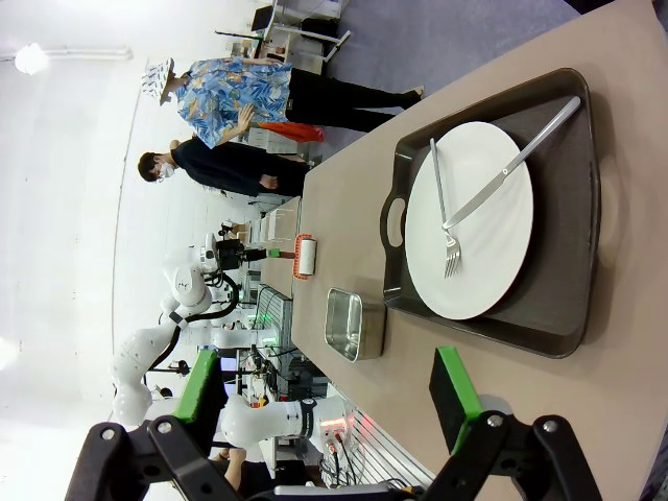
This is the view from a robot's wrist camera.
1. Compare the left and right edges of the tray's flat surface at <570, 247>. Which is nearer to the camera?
The right edge.
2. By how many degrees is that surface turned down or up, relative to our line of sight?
5 degrees up.
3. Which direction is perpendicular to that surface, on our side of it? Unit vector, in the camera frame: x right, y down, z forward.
x=-0.91, y=-0.07, z=-0.41
